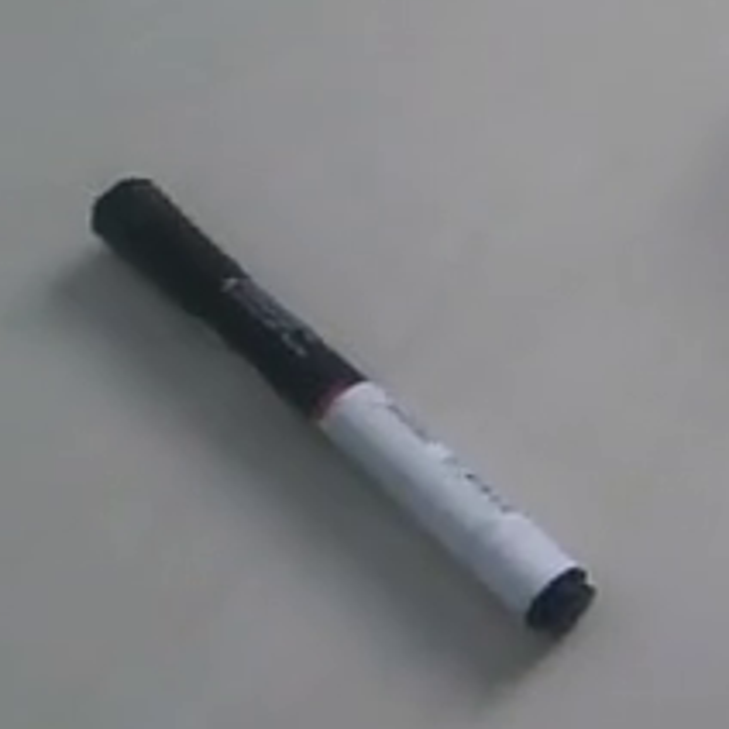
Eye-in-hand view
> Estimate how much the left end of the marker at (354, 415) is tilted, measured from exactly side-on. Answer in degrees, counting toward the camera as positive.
-29
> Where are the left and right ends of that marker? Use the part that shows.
(106, 193) and (579, 617)
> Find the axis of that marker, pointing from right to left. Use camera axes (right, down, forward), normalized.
(-0.63, -0.61, 0.48)
